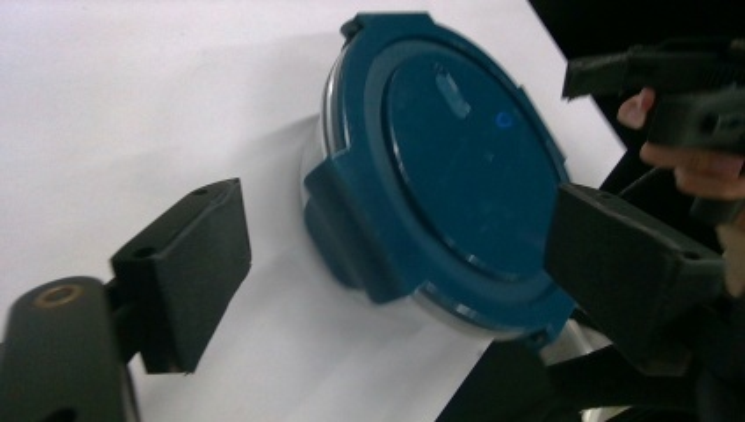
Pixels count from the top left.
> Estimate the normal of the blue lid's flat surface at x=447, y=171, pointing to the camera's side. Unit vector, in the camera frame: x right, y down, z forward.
x=0.55, y=-0.35, z=-0.76
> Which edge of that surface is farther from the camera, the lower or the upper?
upper
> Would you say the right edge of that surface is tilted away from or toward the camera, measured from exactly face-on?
away
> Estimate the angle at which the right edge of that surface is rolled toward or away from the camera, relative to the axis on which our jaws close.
33° away
